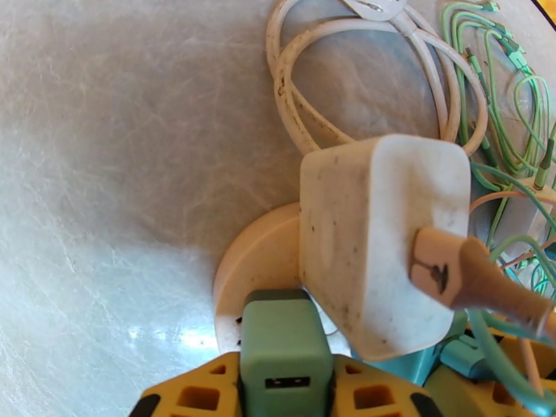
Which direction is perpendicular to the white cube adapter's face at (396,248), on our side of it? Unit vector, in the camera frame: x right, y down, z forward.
x=0.12, y=0.09, z=-0.99

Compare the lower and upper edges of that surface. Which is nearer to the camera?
The upper edge.

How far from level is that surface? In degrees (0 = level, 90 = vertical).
6 deg.

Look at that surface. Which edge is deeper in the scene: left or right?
The right edge.

